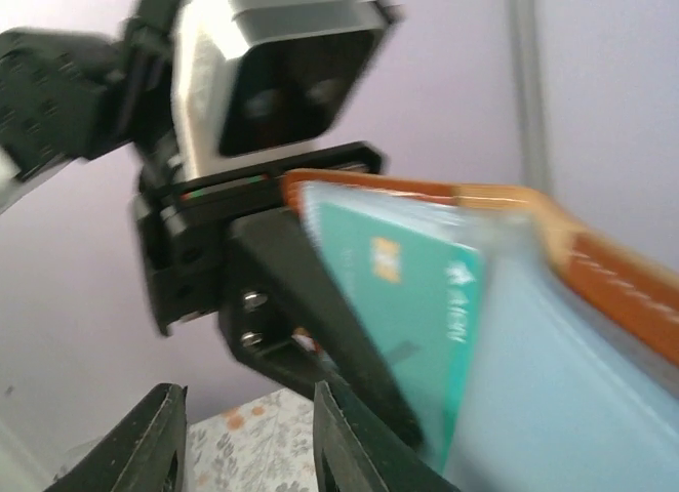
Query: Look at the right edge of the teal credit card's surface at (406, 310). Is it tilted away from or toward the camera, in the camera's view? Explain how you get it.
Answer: Normal (right, down, forward): (-0.75, 0.22, -0.62)
Result: toward the camera
